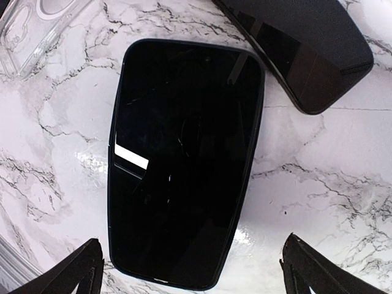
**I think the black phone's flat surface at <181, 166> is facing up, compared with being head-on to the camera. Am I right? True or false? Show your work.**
Normal (right, down, forward): x=-0.08, y=0.17, z=-0.98
Result: False.

